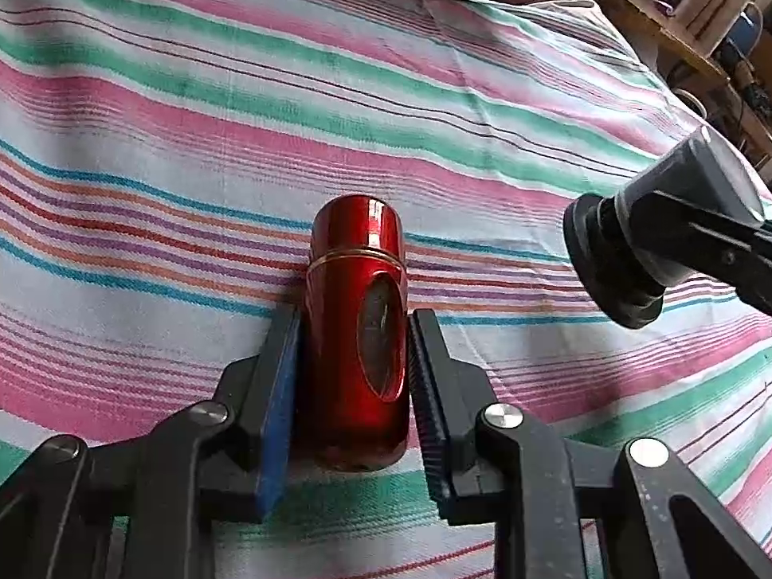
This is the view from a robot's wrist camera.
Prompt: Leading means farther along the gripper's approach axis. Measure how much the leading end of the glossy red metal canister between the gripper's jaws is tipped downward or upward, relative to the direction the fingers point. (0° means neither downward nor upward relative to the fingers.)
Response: 36° upward

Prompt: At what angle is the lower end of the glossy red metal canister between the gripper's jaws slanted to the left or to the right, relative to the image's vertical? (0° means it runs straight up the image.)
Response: 1° to the left

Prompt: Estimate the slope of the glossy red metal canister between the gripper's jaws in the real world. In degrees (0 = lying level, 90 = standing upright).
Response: 5°

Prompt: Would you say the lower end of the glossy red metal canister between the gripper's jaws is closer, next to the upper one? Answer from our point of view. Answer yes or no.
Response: yes

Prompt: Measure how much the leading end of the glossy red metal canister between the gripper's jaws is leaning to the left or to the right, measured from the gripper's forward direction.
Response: 1° to the right

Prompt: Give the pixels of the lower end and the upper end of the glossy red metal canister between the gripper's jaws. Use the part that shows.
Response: column 353, row 470 and column 358, row 195

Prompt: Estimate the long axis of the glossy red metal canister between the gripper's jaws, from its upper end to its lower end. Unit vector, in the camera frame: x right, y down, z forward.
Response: x=0.02, y=0.89, z=-0.45

